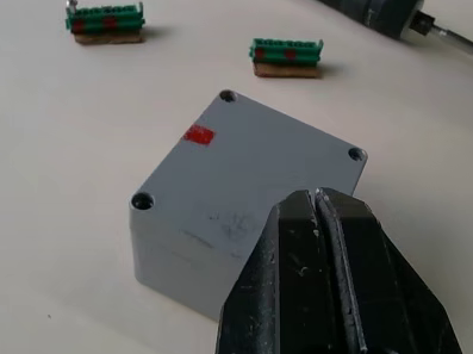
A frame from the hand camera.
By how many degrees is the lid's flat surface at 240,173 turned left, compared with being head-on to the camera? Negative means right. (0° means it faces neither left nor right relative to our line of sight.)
-11
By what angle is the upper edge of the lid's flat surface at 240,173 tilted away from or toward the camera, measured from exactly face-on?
Away by 40°.
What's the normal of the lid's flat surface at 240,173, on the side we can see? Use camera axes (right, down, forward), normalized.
x=0.14, y=-0.63, z=-0.77
